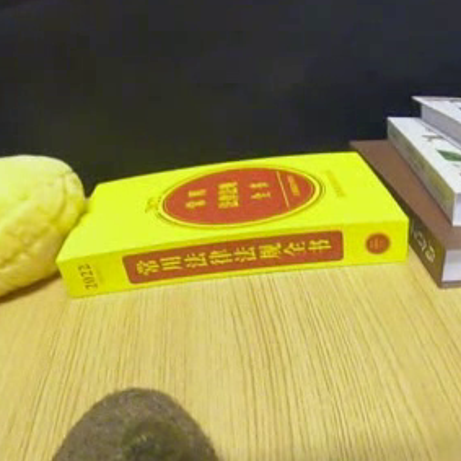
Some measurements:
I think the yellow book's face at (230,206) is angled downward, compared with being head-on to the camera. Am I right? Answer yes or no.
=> No.
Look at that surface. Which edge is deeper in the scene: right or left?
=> The left edge.
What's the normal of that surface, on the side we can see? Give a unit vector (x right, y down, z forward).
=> x=-0.15, y=-0.87, z=-0.46
